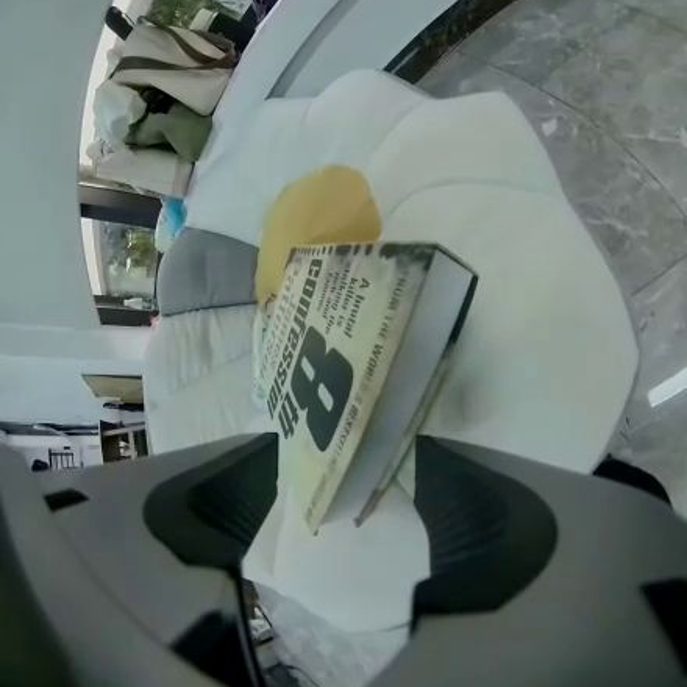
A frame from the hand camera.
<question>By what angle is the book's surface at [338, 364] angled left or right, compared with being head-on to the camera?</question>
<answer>Left by 60 deg.</answer>
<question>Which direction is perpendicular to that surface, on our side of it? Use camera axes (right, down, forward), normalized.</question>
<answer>x=-0.85, y=-0.17, z=-0.50</answer>
